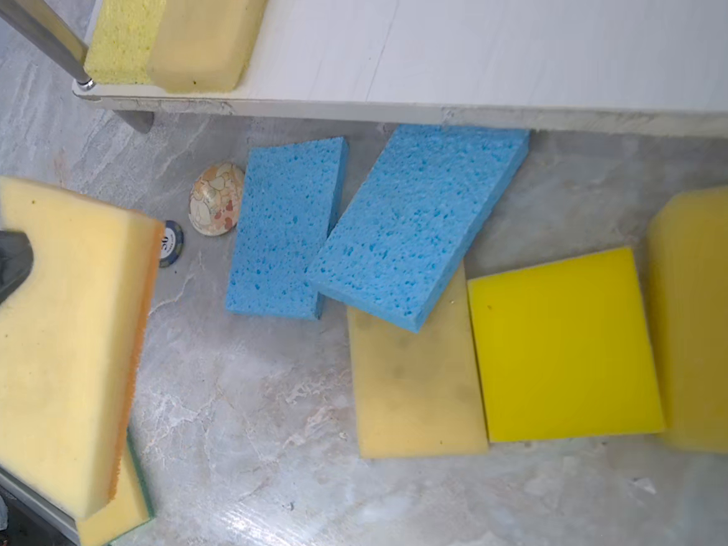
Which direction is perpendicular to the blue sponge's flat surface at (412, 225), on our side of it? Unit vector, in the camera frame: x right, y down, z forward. x=-0.26, y=-0.54, z=-0.80
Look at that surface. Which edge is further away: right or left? the left edge
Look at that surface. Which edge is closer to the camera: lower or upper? the lower edge
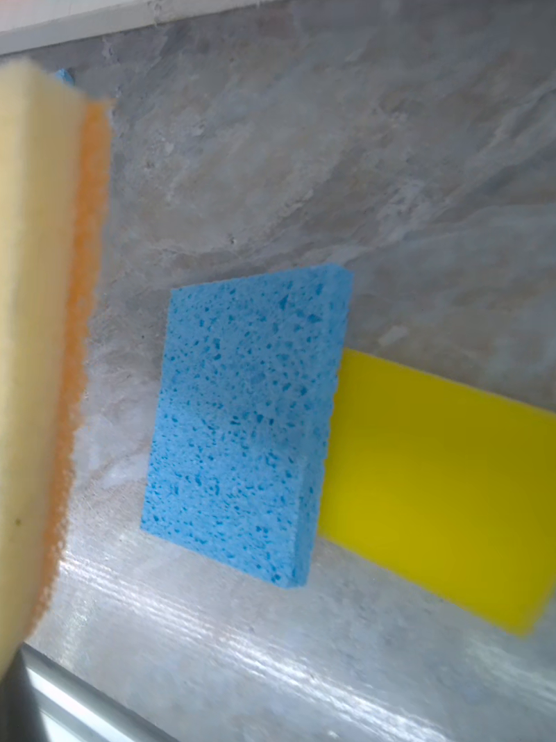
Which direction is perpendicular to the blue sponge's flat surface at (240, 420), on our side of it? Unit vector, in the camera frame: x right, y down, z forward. x=-0.49, y=-0.17, z=-0.86
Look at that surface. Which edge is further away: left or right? the left edge
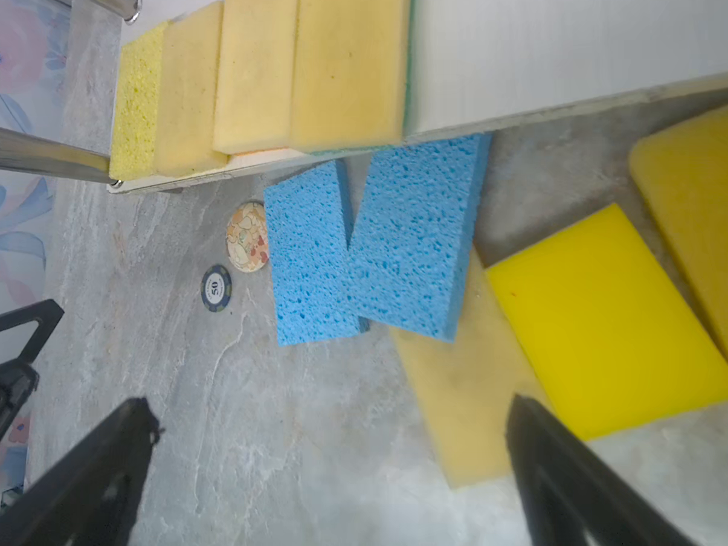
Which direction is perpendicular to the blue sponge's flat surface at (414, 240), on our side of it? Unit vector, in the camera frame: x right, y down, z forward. x=-0.58, y=-0.23, z=-0.78
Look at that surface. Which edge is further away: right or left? the left edge
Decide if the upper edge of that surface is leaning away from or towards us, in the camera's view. away from us
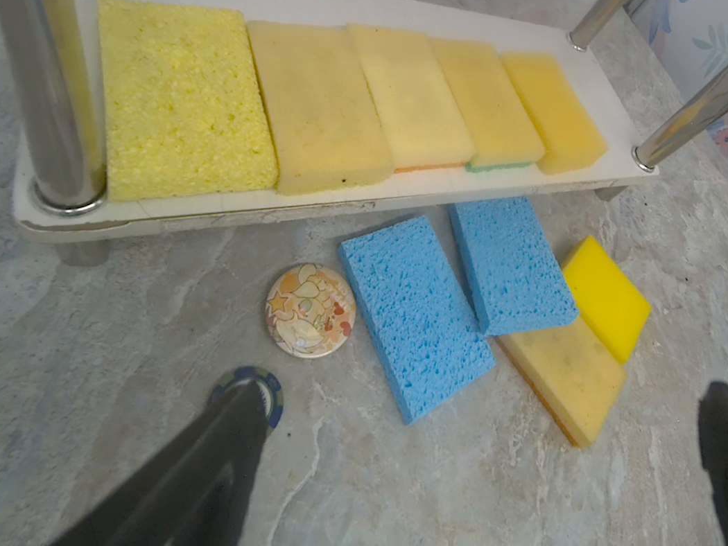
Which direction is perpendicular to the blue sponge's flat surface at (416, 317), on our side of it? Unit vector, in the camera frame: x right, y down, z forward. x=0.32, y=-0.39, z=-0.86
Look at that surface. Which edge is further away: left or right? the right edge
